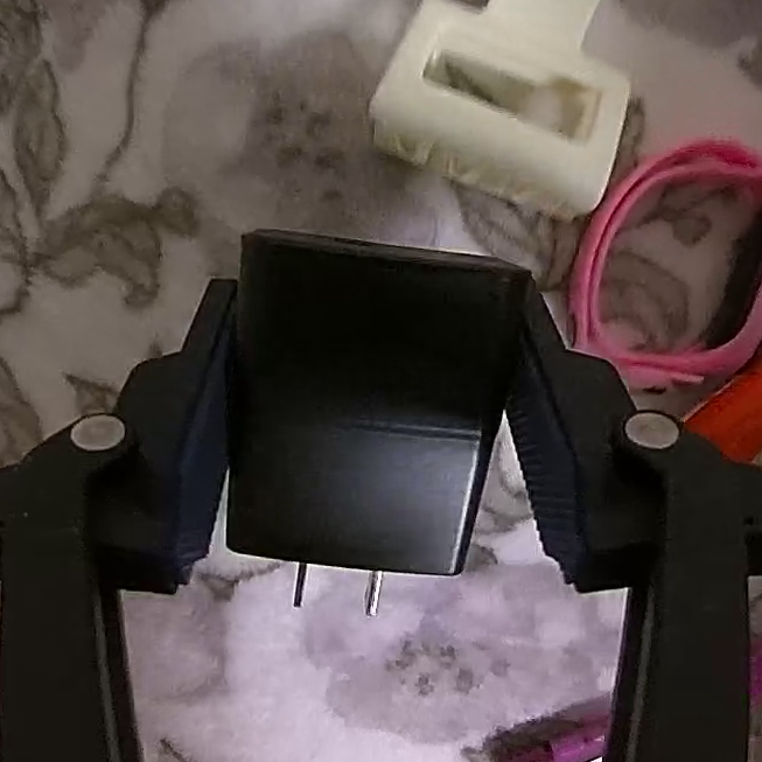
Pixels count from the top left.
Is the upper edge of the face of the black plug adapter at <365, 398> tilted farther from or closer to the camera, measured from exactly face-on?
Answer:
Closer to the camera.
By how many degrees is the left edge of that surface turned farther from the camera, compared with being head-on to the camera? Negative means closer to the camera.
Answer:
5
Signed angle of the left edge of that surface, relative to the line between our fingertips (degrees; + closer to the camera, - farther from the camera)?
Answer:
-5
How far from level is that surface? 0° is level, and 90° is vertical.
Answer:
13°.
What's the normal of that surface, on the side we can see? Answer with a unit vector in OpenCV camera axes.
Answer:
x=-0.06, y=0.32, z=-0.95
